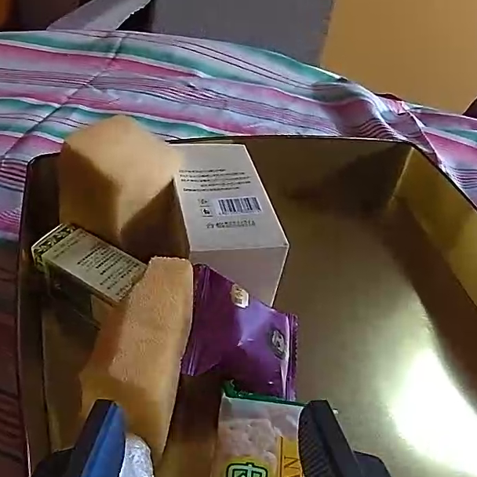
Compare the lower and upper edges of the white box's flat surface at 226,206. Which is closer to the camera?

the lower edge

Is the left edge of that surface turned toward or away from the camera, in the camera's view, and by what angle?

toward the camera by 9 degrees

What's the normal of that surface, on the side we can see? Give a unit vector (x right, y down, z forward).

[0.12, -0.74, -0.66]

